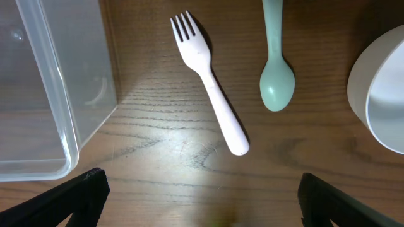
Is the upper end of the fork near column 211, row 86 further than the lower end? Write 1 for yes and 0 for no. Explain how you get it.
Ends: upper column 176, row 14; lower column 243, row 154
Axis, lower to upper (right, down, forward): [-0.43, -0.82, -0.37]
Result: 0
